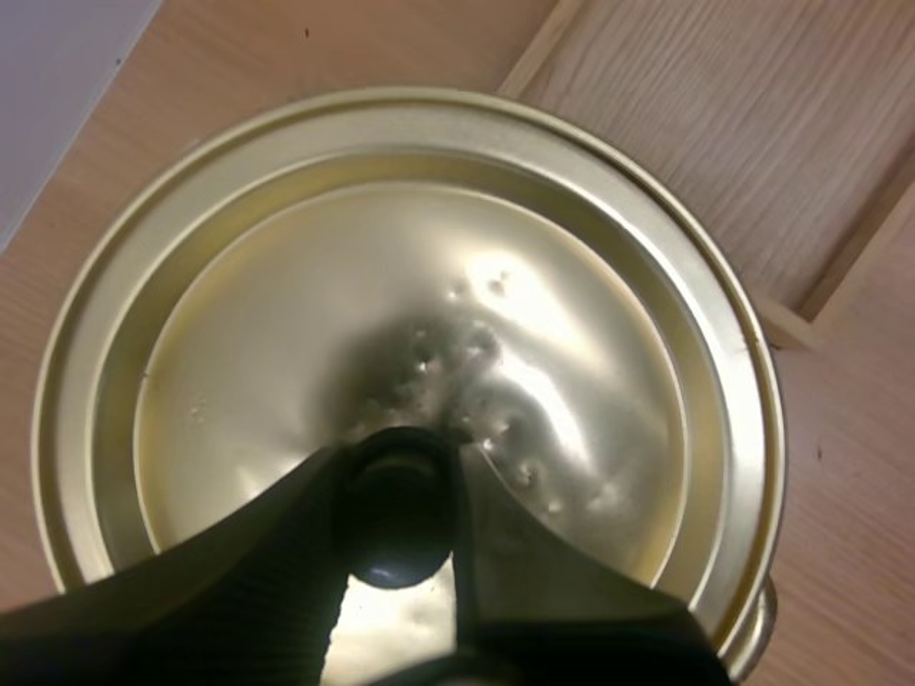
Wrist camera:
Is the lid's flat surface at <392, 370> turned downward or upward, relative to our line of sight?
down

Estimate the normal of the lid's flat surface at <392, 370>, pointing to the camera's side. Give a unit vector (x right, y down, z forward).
[-0.01, 0.10, -0.99]

